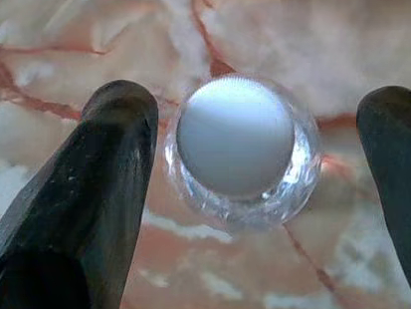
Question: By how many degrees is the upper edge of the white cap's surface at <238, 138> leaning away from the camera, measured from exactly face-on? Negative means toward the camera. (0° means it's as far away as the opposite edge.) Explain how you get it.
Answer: Normal (right, down, forward): (-0.19, -0.03, -0.98)
Result: 4

